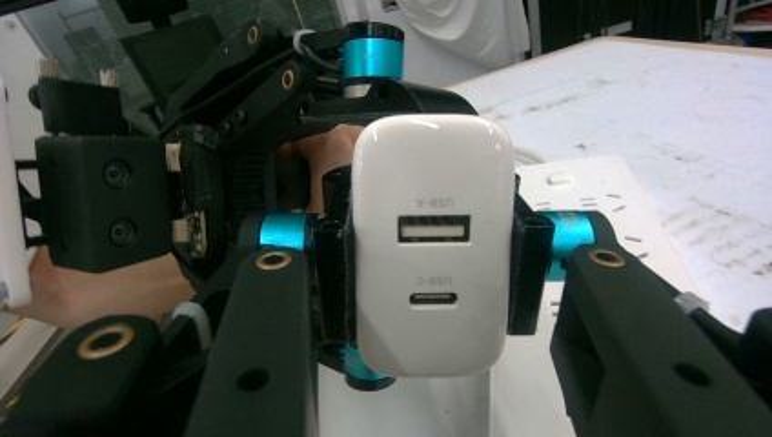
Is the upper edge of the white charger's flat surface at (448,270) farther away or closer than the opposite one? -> Closer
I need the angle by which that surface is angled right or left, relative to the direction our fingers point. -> 3° right
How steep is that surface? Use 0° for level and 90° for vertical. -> 68°
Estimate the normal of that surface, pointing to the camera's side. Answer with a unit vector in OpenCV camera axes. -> x=0.06, y=0.12, z=-0.99
